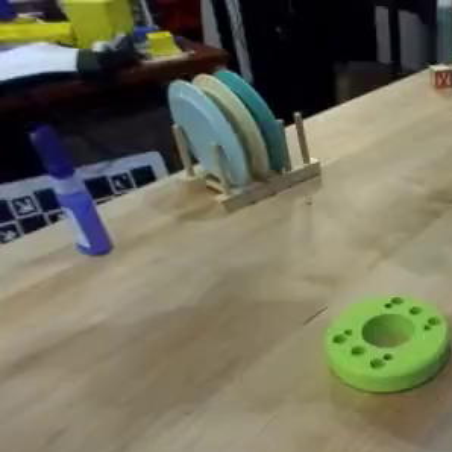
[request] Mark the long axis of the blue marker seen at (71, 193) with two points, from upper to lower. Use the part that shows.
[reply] (41, 126) and (99, 255)
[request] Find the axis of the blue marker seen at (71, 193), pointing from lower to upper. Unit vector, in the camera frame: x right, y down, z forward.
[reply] (-0.22, -0.88, -0.41)
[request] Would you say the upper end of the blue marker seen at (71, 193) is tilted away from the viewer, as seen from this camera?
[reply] no
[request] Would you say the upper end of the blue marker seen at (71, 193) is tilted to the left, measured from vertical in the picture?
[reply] yes
